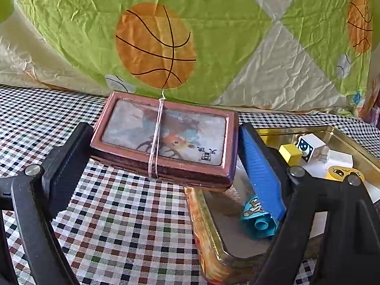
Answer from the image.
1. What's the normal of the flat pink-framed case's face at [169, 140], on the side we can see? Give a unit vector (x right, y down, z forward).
[0.09, -0.41, -0.91]
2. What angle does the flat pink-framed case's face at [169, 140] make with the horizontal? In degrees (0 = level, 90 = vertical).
33 degrees
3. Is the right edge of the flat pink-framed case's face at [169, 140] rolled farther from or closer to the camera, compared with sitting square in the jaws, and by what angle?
closer to the camera by 1 degree
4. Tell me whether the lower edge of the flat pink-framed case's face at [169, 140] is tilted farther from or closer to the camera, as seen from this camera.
closer to the camera
